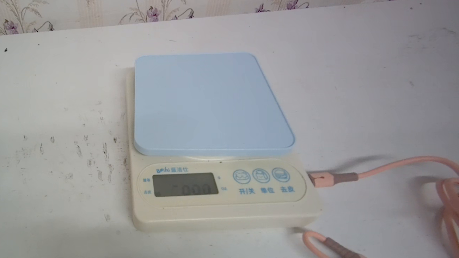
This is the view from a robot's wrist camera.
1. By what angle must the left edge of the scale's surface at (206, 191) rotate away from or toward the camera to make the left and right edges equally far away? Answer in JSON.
{"turn": "away", "degrees": 16}
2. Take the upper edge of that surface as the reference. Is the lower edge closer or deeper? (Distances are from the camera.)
closer
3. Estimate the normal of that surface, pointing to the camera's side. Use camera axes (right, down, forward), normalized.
x=0.30, y=-0.61, z=-0.74
